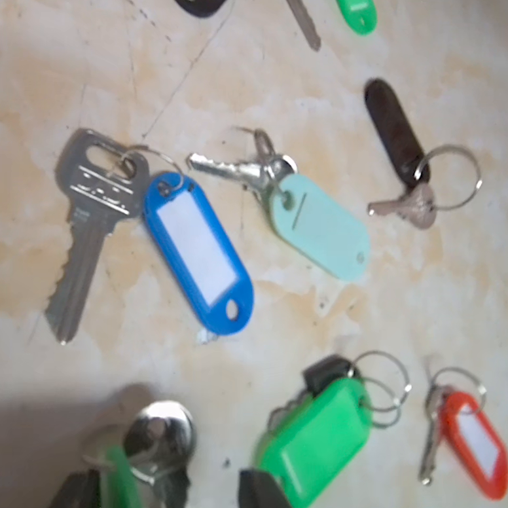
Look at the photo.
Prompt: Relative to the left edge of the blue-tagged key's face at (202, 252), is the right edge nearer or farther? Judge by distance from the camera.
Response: Farther

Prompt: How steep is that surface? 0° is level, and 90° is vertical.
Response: 3 degrees

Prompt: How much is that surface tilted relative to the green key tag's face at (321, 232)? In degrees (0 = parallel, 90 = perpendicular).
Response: 4 degrees

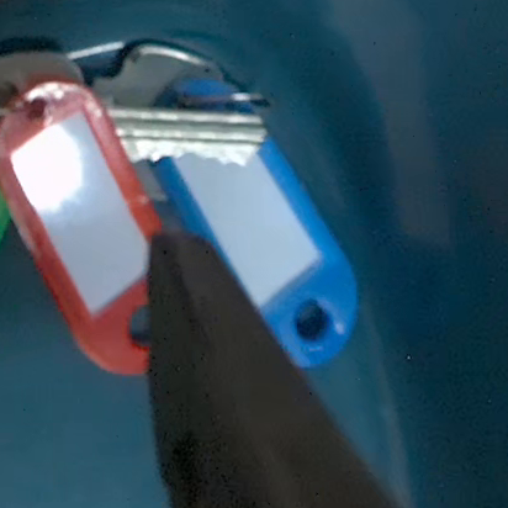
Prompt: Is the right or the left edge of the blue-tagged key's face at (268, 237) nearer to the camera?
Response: Left

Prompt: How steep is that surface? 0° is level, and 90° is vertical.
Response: 6 degrees

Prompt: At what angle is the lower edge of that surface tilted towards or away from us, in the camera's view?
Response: 5 degrees away

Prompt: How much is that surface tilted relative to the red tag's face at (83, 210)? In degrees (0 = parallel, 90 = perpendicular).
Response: 7 degrees

